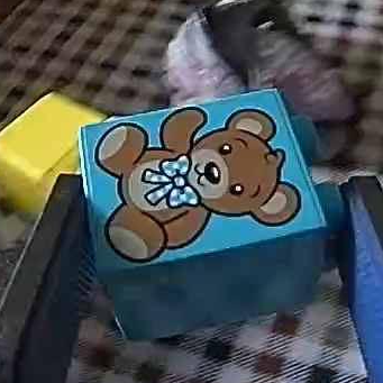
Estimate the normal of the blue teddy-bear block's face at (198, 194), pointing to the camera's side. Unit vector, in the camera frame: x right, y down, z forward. (-0.07, -0.57, -0.82)
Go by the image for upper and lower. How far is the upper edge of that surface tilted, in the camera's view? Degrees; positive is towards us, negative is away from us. -35
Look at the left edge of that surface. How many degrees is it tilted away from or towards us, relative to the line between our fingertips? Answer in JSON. {"direction": "away", "degrees": 3}
